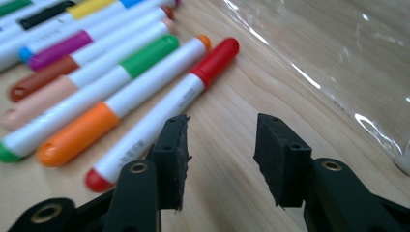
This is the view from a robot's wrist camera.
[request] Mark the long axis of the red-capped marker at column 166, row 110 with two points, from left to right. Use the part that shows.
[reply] column 88, row 187 and column 236, row 40
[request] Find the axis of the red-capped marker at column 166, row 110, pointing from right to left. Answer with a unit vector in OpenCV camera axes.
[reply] (-0.62, 0.69, -0.38)
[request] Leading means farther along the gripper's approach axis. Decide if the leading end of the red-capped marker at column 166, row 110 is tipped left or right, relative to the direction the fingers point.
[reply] right
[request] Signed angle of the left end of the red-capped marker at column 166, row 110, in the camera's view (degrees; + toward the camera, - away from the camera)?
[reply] 20
